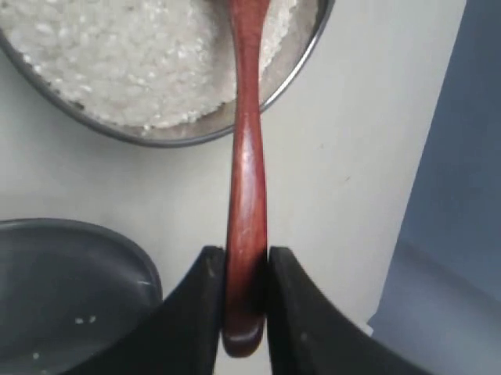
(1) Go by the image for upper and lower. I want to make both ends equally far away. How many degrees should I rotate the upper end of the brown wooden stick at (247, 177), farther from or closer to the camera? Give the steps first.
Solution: Ends: upper (248, 0); lower (247, 356)
Axis, lower to upper (right, down, forward): x=0.00, y=-0.99, z=0.15
Result: turn it 12° closer to the camera
